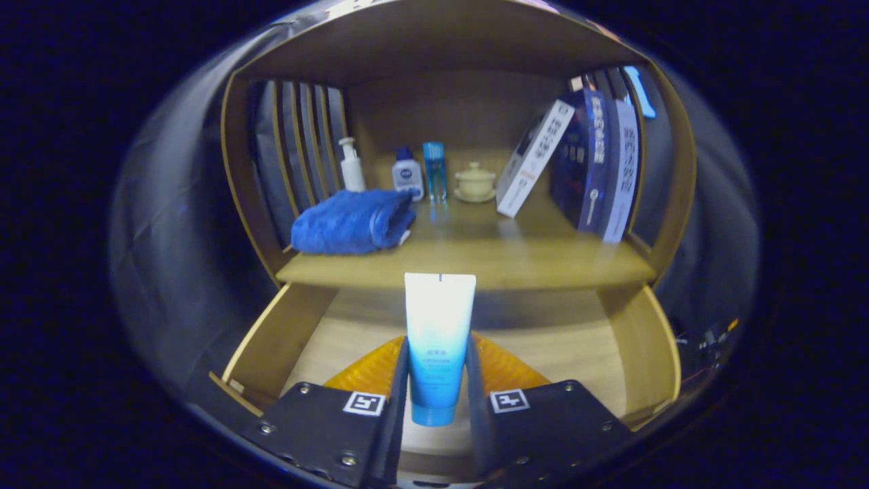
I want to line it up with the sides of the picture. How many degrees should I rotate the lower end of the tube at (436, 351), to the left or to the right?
Turn it to the right by 5°.
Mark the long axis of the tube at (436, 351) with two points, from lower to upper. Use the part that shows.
(429, 425) and (443, 273)
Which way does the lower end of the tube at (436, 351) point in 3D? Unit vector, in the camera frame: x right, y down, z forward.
(-0.07, 1.00, -0.05)
